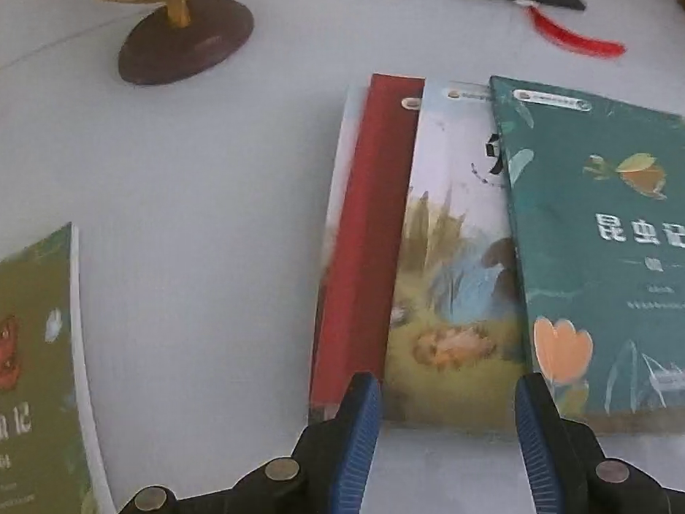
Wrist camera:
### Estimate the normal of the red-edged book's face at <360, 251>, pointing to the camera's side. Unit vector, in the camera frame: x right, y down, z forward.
(-0.09, -0.50, -0.86)

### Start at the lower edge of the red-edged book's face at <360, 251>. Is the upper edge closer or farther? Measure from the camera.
Farther.

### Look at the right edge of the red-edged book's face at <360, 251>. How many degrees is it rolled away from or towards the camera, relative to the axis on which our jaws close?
Away from the camera by 5°.

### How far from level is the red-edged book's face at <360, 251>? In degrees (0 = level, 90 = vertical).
2°.

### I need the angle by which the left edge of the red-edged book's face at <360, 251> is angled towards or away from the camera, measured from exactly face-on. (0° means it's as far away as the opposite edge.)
Away from the camera by 3°.

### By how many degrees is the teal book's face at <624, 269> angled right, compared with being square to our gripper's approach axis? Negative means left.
12

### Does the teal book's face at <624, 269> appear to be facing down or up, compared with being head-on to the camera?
Up.

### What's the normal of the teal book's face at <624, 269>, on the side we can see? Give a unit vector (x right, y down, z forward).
(-0.04, -0.49, -0.87)

